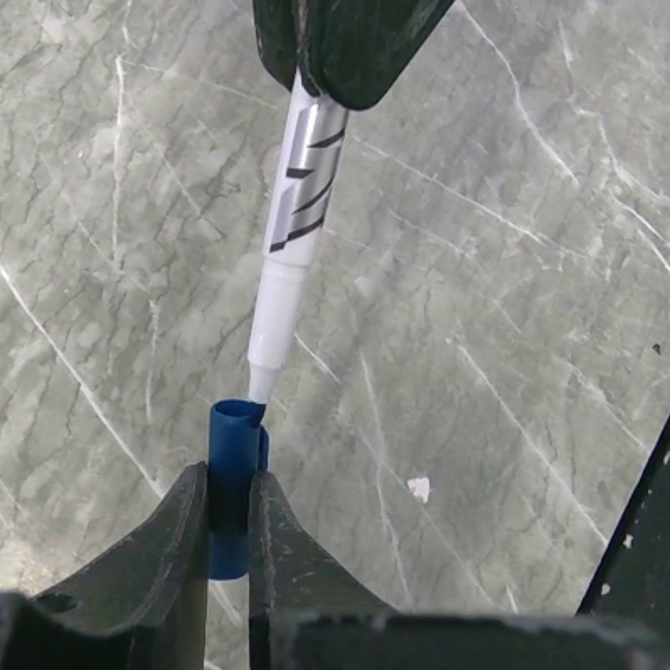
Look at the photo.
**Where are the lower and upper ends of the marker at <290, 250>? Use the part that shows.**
<257, 402> and <326, 81>

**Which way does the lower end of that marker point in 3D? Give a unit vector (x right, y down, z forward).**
(-0.23, 0.89, 0.38)

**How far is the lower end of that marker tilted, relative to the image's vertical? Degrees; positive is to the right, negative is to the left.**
-12

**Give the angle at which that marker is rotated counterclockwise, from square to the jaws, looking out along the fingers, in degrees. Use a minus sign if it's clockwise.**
-11

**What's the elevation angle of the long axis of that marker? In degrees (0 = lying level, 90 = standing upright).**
43°

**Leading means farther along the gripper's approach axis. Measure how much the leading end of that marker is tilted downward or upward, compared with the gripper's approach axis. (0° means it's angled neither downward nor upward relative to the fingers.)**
upward by 70°

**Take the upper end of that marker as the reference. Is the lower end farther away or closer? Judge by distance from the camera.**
farther away

